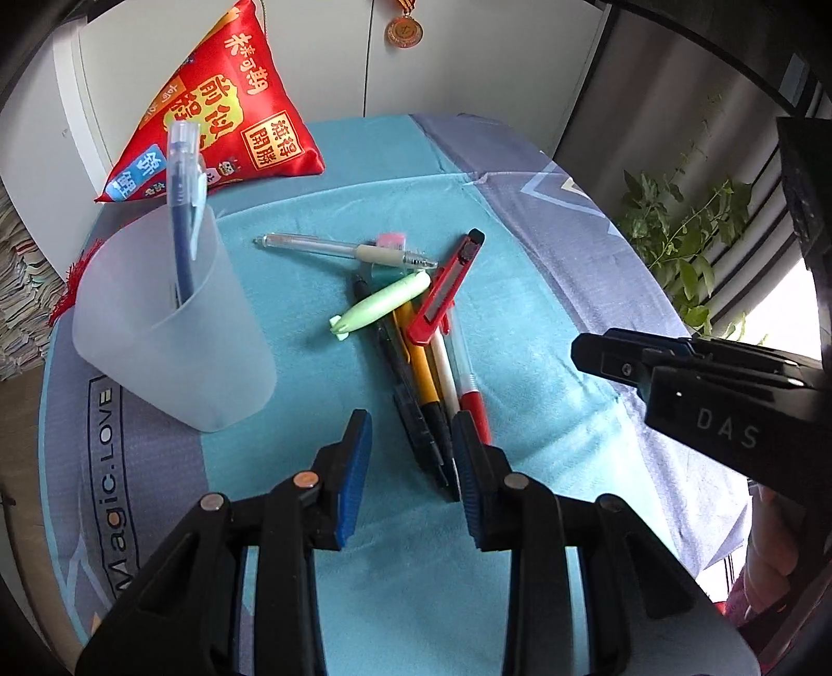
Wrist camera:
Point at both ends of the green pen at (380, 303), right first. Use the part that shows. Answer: (429, 275) and (332, 333)
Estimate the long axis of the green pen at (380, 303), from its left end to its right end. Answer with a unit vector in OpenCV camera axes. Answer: x=0.74, y=-0.51, z=0.43
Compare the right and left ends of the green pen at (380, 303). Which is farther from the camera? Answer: right
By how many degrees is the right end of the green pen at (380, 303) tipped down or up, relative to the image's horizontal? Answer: 31° up
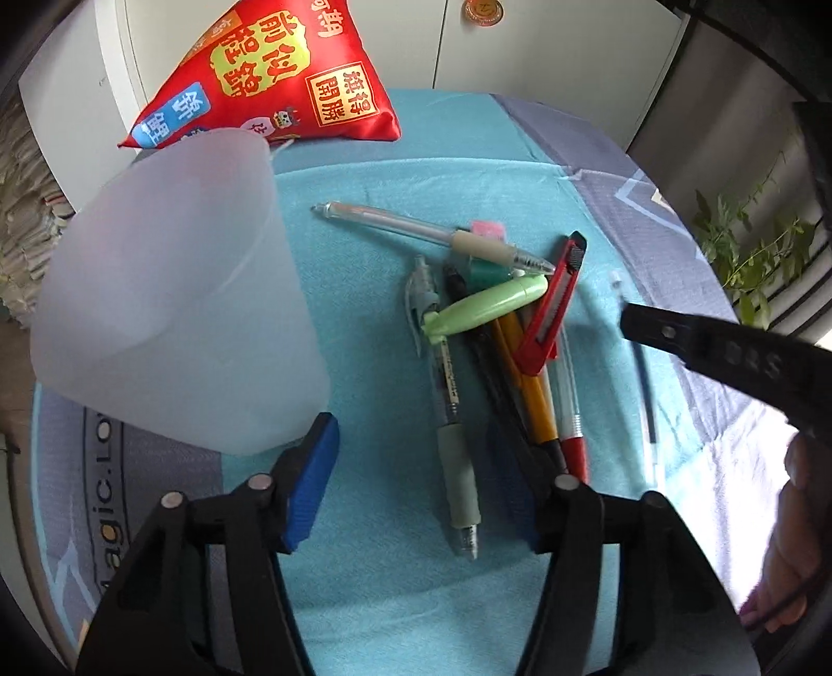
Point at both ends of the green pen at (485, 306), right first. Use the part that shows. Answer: (547, 280) and (424, 333)
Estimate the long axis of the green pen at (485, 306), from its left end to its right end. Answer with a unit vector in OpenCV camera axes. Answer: x=0.88, y=-0.39, z=0.28
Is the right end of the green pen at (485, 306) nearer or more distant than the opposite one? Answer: more distant
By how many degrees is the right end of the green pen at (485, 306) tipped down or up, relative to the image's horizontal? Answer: 24° up
